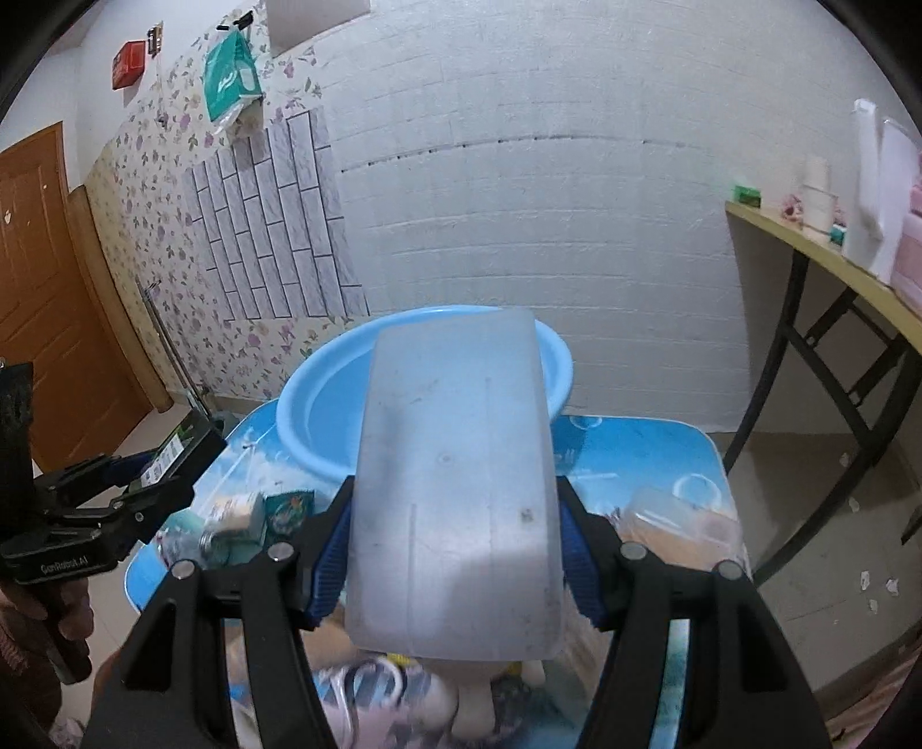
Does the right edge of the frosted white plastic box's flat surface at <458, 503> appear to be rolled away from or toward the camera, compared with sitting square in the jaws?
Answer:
toward
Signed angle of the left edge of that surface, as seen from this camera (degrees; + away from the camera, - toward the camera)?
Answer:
10
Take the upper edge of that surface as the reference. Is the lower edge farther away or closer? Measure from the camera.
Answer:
closer
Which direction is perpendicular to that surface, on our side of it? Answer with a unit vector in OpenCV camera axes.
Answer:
[-0.17, -0.53, -0.83]
